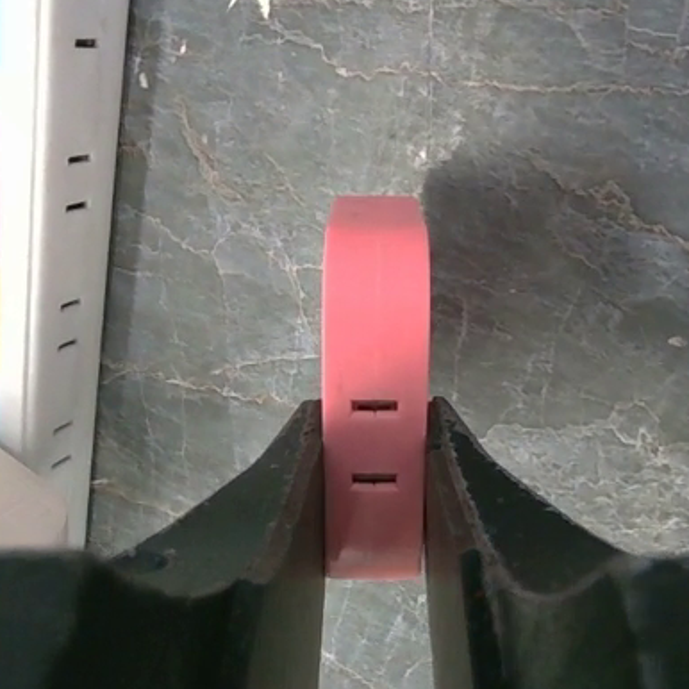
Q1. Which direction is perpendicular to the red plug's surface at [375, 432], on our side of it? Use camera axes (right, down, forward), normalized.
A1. x=-0.05, y=0.25, z=-0.97

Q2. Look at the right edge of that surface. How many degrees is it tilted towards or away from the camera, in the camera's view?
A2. towards by 1°

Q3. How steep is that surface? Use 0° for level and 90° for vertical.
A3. 25°

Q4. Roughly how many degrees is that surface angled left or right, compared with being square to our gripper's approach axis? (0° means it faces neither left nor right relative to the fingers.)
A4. 0°

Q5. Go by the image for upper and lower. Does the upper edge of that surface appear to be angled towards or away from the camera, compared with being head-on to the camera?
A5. towards

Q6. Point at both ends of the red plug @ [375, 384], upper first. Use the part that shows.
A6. [378, 195] and [372, 579]

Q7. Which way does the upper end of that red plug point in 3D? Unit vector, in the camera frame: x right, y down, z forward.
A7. x=0.01, y=-0.97, z=-0.23

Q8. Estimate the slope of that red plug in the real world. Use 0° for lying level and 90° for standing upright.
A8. 7°

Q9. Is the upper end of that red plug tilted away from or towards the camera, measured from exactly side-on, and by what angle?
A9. towards by 17°

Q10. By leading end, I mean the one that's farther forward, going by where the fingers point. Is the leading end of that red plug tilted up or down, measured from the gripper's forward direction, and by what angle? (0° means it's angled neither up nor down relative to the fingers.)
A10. up by 51°

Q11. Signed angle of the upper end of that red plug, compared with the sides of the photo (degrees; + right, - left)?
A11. 1

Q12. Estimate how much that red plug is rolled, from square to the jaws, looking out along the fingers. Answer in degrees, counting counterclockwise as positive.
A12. -1

